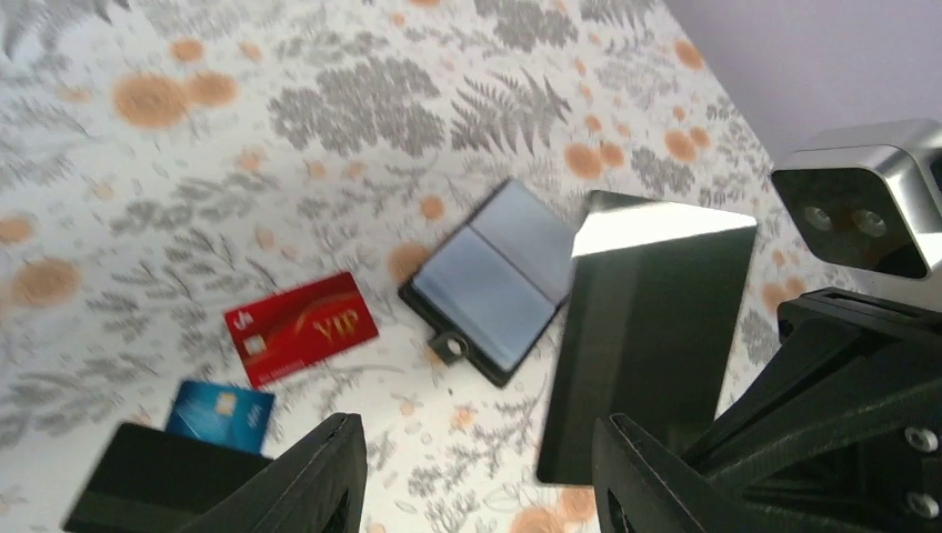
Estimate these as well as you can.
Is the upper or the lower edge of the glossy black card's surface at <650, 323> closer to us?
upper

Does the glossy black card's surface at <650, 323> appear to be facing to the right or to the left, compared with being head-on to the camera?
right

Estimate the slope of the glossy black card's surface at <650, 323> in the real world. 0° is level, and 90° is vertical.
37°

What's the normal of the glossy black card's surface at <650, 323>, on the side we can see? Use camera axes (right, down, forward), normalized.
[0.09, 0.16, -0.98]

